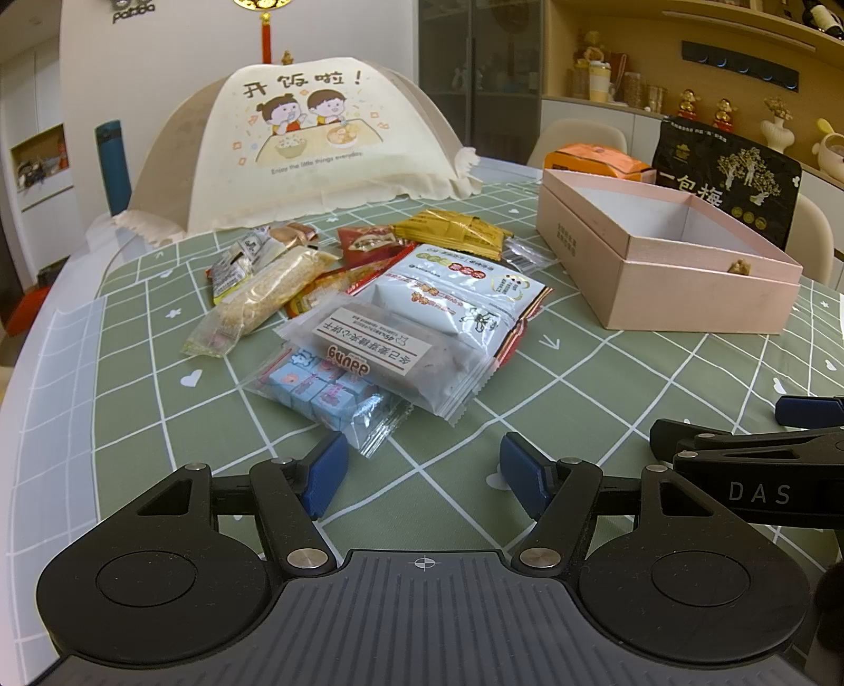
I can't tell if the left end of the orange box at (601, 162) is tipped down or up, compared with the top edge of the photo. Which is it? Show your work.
Ends: left (544, 153); right (656, 173)
Result: Up.
